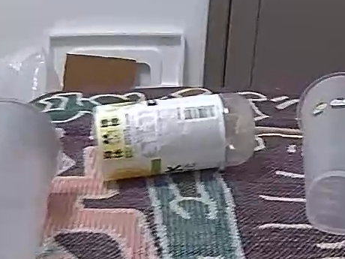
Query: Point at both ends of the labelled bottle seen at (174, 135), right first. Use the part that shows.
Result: (255, 127) and (93, 145)
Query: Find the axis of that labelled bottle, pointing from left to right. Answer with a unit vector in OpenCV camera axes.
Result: (0.99, -0.10, 0.13)
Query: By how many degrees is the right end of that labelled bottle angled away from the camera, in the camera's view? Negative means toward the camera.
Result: 8
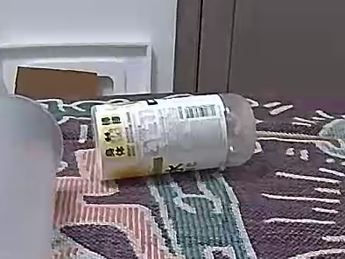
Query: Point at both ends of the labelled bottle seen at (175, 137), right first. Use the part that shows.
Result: (256, 131) and (94, 144)
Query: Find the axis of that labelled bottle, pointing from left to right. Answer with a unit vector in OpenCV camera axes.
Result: (0.98, -0.08, 0.20)
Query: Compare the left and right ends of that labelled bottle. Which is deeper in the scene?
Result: right
